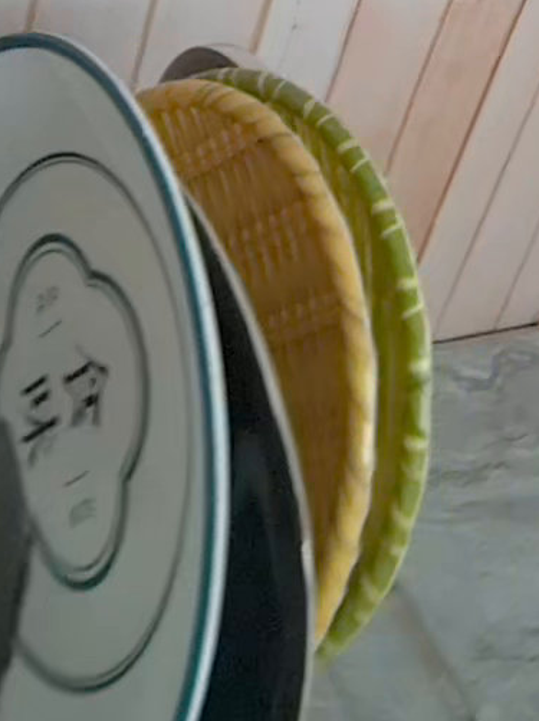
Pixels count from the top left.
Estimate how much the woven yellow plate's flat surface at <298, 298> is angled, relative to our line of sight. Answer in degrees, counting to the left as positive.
49
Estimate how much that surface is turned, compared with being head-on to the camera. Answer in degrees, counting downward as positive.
4
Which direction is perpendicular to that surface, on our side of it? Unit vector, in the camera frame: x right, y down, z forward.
x=-0.77, y=0.07, z=-0.63
